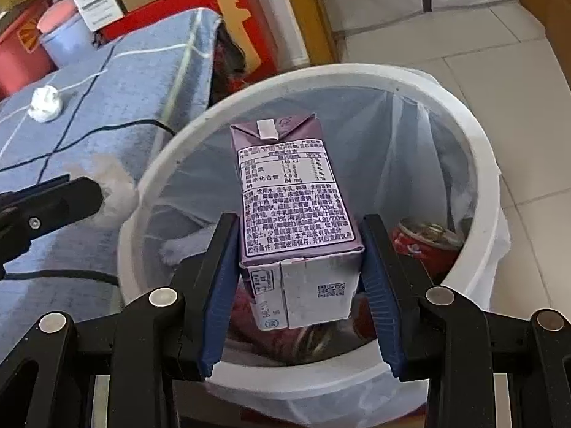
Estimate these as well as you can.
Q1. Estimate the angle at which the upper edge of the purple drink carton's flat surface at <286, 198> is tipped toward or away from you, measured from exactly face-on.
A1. away from me by 40°

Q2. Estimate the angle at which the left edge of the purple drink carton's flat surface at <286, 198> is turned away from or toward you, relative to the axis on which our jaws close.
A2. away from me by 2°

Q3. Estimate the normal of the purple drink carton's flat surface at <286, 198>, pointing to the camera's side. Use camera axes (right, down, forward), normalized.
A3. x=-0.05, y=-0.62, z=-0.79

